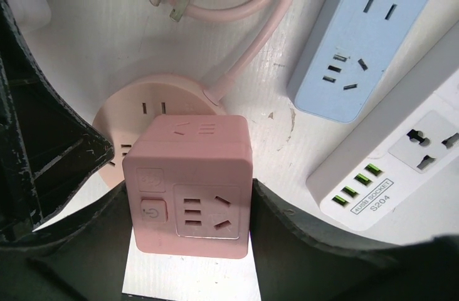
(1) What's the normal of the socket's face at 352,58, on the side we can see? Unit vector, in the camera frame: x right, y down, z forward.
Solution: x=0.04, y=0.44, z=-0.89
